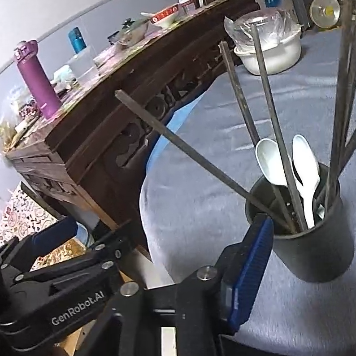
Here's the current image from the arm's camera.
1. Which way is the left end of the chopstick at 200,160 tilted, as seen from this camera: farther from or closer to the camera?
closer
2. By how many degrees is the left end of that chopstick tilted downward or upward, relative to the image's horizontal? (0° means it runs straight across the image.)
38 deg up
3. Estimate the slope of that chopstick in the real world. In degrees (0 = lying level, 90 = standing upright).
68 deg
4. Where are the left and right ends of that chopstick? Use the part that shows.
117,89 and 291,225
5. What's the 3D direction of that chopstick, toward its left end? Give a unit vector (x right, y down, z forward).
[-0.80, -0.55, -0.25]
